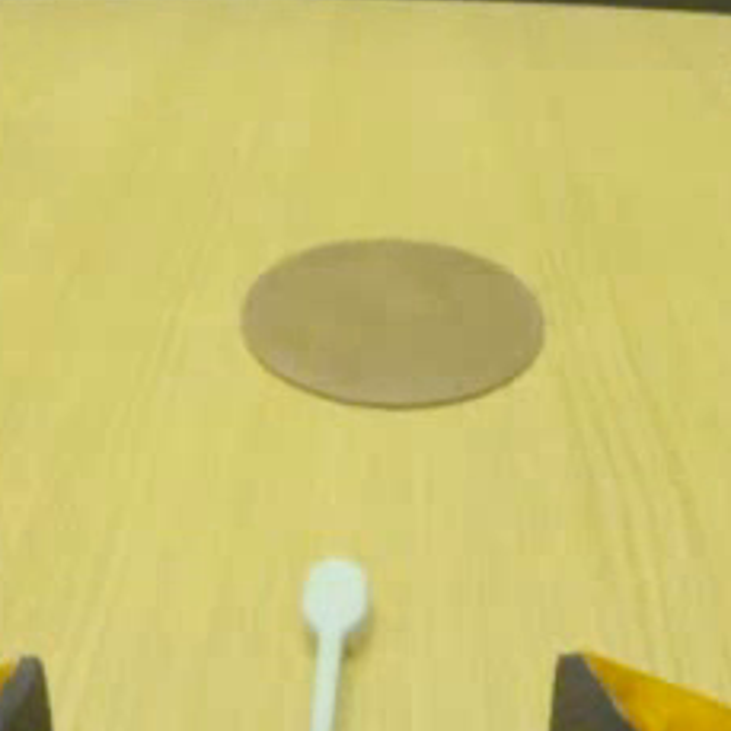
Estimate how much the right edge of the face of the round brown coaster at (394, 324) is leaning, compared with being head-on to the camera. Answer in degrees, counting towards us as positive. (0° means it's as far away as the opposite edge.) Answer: -6
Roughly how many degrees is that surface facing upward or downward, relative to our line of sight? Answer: 54° up
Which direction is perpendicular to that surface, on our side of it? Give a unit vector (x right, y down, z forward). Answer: (0.05, -0.78, -0.63)
